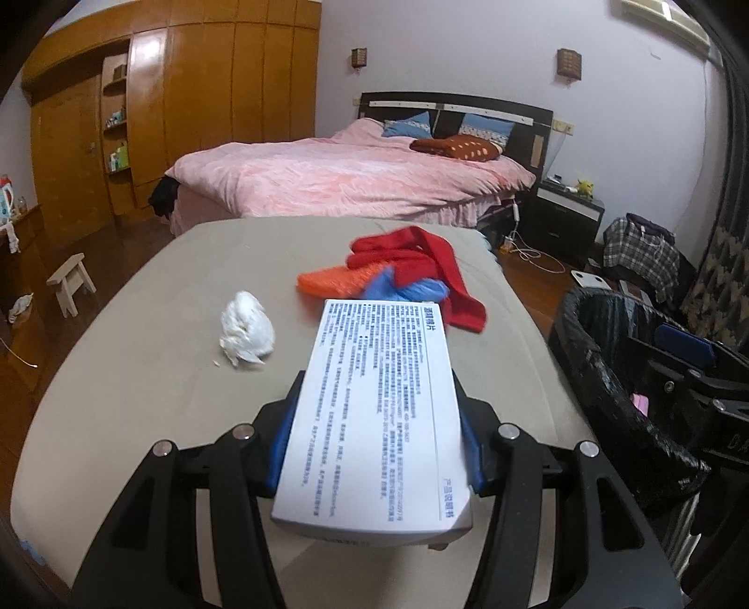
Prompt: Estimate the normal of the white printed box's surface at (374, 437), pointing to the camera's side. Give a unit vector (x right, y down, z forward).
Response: [0.02, -0.82, -0.57]

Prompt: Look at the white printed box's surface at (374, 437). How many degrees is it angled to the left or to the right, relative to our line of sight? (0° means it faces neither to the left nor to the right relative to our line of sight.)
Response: Right by 1°

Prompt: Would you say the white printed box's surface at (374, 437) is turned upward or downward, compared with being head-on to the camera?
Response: Up

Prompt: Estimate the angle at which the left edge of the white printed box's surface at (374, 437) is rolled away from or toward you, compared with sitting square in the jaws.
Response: Toward by 1°

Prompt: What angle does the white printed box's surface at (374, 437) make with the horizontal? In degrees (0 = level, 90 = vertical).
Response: 3°

